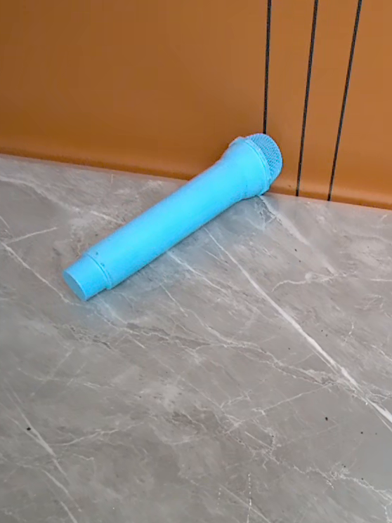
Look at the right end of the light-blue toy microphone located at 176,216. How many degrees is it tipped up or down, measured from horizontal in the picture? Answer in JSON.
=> {"direction": "up", "degrees": 35}
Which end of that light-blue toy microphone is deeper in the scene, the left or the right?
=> the right end
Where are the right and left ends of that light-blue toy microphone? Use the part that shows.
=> 277,145 and 72,290
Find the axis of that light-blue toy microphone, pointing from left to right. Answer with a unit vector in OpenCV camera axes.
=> x=0.71, y=-0.54, z=0.45
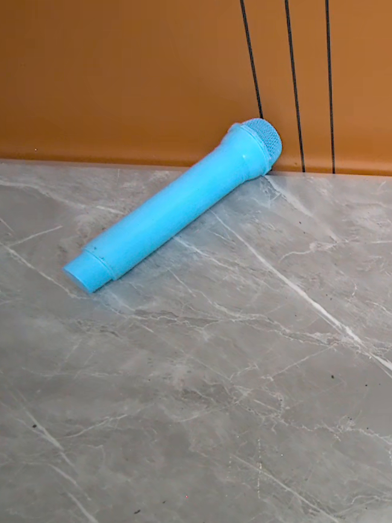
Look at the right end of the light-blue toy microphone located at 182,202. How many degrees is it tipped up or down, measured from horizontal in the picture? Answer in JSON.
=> {"direction": "up", "degrees": 38}
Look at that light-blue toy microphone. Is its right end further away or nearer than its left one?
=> further away
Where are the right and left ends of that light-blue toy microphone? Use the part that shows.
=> 275,130 and 77,283
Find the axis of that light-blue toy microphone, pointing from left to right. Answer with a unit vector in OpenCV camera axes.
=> x=0.69, y=-0.65, z=0.32
